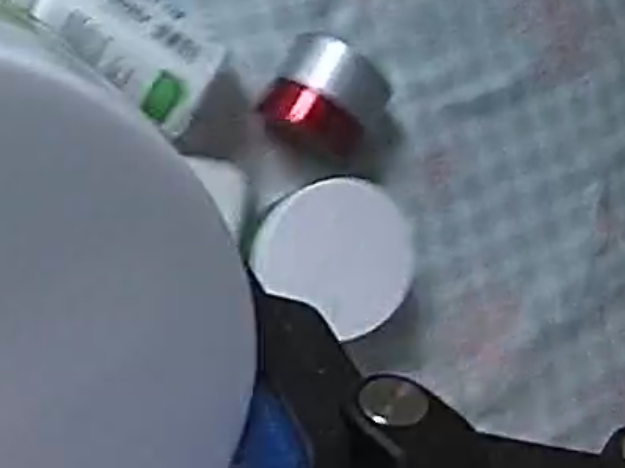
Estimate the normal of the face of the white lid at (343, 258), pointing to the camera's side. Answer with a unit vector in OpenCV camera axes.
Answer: (0.25, -0.02, -0.97)
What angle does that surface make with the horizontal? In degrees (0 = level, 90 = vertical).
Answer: 2°
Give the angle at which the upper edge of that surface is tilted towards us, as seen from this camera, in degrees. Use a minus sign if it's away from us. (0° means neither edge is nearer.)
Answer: 0
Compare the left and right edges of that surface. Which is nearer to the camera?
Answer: left
